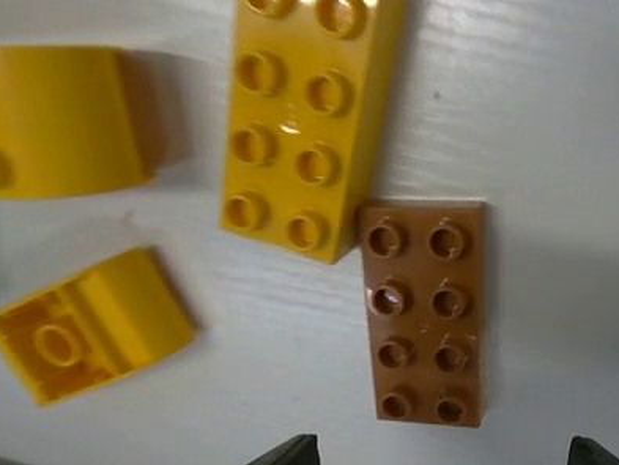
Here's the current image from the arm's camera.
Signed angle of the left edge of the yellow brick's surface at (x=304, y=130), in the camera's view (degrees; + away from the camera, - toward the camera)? 25
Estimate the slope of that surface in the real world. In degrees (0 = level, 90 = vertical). 1°.
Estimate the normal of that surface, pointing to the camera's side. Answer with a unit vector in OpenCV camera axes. [-0.41, 0.26, -0.87]
